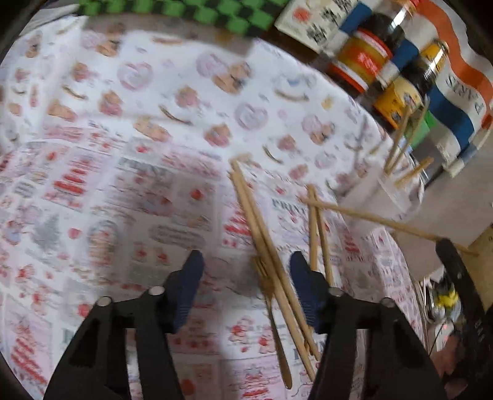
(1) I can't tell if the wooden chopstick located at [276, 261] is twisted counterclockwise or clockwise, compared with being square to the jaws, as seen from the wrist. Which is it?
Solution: Counterclockwise.
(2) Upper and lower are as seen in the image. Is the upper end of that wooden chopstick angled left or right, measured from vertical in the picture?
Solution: Left.
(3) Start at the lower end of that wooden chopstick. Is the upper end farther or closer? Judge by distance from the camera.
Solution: Farther.
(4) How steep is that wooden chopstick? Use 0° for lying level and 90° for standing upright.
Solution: 1°.
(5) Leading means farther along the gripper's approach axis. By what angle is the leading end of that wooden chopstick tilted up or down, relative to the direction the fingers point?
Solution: 43° up.
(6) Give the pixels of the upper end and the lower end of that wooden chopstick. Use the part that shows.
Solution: [232, 160] and [318, 360]
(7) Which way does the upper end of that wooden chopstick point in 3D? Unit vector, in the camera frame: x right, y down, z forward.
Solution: [-0.34, -0.79, 0.52]
